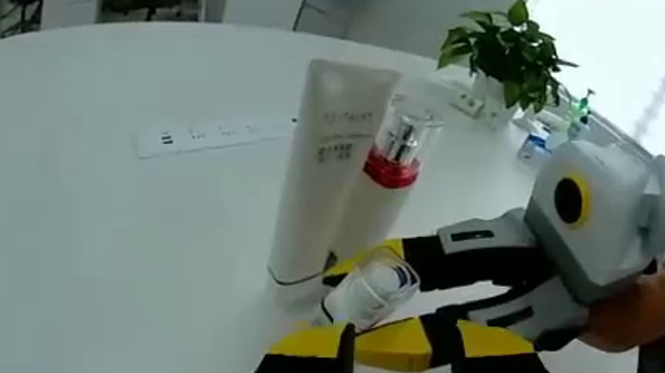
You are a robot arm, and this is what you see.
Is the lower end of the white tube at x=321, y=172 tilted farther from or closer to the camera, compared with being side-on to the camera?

Farther.

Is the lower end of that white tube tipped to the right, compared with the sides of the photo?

No.

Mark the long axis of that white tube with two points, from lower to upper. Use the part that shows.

x=291, y=287 and x=357, y=59

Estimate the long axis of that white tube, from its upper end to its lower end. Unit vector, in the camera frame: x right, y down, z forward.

x=-0.26, y=0.84, z=0.47

